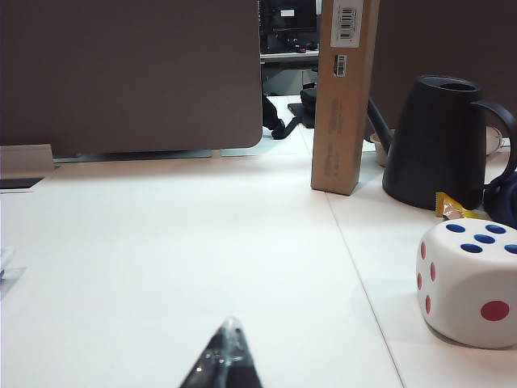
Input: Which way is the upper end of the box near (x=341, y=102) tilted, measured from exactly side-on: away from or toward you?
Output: Toward.
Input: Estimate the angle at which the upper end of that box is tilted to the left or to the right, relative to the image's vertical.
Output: 6 degrees right.
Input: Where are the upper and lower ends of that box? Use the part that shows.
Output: (x=352, y=0) and (x=332, y=192)
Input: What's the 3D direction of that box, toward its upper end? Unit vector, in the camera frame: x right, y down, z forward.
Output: (0.00, -0.90, -0.43)
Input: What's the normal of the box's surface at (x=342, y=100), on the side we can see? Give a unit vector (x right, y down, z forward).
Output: (-0.46, 0.38, -0.80)
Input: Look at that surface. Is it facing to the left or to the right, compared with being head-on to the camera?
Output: Left.
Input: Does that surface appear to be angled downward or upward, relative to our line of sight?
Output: Down.
